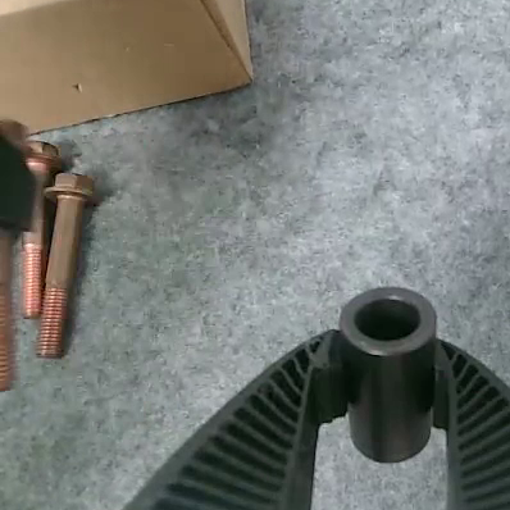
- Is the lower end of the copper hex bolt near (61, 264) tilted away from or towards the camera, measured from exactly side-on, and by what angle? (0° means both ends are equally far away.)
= towards the camera by 10 degrees
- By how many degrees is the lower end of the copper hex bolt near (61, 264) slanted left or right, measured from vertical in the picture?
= left by 8 degrees
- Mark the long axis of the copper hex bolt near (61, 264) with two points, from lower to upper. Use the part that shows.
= (48, 357) and (74, 174)
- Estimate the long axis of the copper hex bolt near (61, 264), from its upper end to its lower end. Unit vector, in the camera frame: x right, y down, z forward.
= (-0.07, 0.97, -0.22)
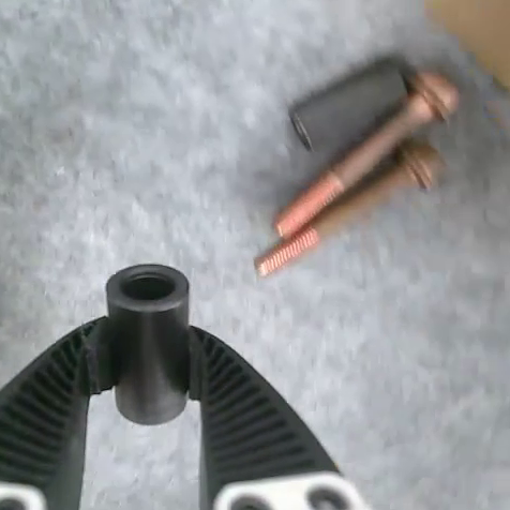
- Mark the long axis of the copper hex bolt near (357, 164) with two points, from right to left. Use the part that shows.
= (451, 83) and (277, 232)
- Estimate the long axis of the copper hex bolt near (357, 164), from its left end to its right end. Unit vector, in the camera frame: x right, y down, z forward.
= (0.73, -0.63, -0.26)
